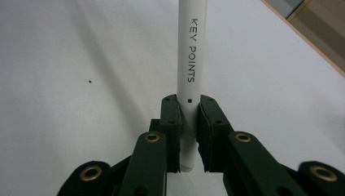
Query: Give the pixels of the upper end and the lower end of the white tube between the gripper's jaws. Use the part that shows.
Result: column 190, row 0 and column 189, row 171
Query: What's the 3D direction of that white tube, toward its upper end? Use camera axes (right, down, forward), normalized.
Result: (-0.04, -0.90, -0.43)
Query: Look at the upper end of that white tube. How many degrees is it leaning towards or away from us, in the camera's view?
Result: Towards us by 28°
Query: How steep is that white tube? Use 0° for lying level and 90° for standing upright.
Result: 55°
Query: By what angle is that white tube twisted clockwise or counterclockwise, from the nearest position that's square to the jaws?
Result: Counterclockwise by 3°
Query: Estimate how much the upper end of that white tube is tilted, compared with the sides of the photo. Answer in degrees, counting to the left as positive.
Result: 0
